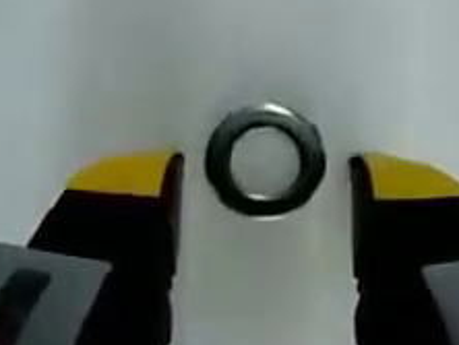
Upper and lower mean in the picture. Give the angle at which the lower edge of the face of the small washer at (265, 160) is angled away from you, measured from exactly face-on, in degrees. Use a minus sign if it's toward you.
7
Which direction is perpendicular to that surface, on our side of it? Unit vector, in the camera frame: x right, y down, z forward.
[-0.07, 0.15, -0.99]
